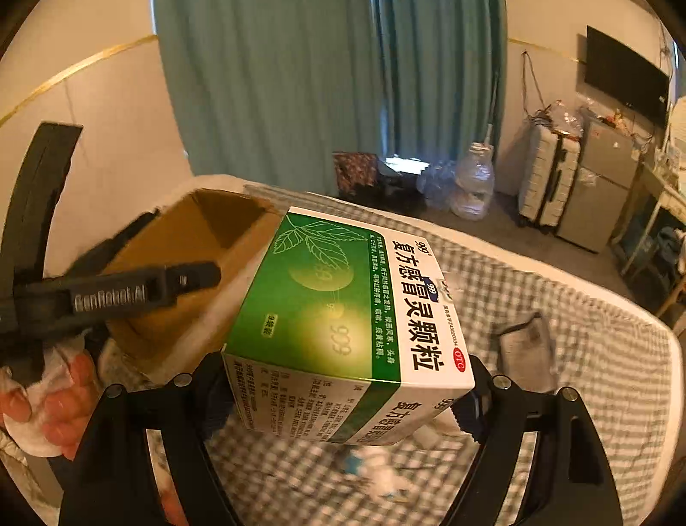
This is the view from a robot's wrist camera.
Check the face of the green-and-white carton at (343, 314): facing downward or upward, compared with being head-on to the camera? Up
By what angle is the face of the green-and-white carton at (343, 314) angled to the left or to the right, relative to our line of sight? Right by 16 degrees
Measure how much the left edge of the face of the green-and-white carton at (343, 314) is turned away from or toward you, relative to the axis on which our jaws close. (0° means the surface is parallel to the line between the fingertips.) Toward by 13 degrees
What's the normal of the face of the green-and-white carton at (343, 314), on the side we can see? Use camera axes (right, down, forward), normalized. x=0.22, y=-0.73, z=-0.64
